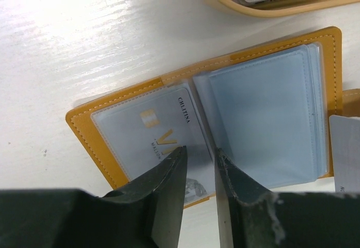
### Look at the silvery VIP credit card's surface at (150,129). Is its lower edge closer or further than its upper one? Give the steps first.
Normal (right, down, forward): (0.00, 0.38, -0.93)
Result: Further.

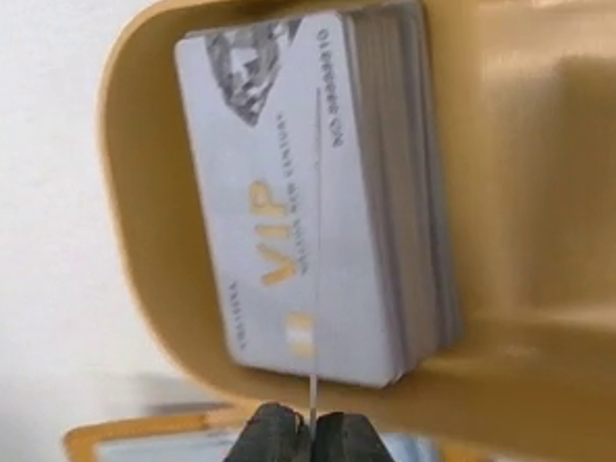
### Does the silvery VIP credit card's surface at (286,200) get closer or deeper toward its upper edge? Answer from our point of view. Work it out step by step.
Normal (right, down, forward): (-0.64, 0.24, -0.73)
Result: Closer.

